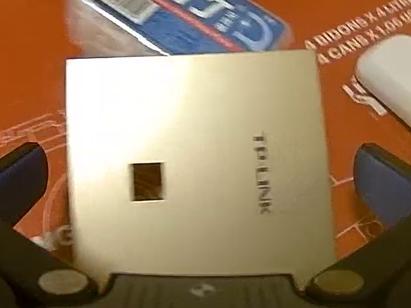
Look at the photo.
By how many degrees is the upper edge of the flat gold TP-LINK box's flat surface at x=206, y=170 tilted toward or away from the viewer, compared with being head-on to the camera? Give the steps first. Normal (right, down, forward): (0.01, -0.12, -0.99)
Result: Away from the viewer by 5 degrees
